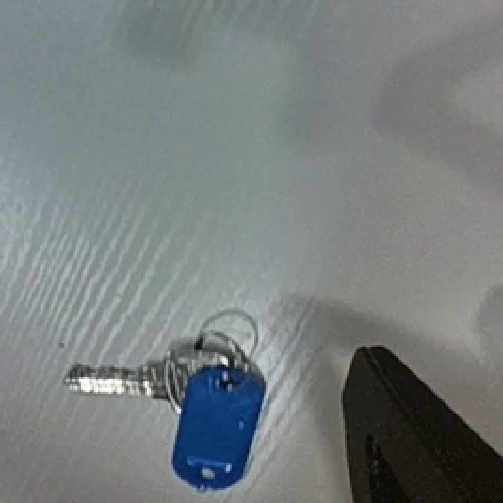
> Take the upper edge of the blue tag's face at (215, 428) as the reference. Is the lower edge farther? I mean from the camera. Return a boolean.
true
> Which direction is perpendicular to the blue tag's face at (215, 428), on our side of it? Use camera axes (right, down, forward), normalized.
[-0.08, 0.29, -0.95]
